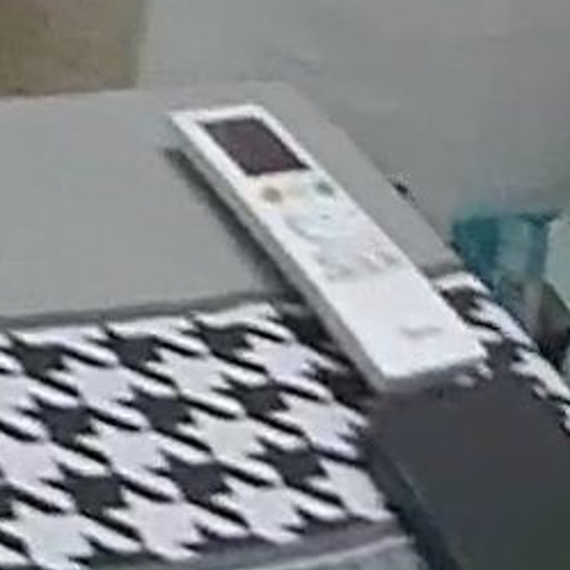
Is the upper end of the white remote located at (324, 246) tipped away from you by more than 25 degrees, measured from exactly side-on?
yes
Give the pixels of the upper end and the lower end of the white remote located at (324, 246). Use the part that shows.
(188, 93) and (452, 403)
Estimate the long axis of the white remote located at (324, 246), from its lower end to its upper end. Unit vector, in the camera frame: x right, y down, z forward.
[-0.48, -0.55, 0.68]
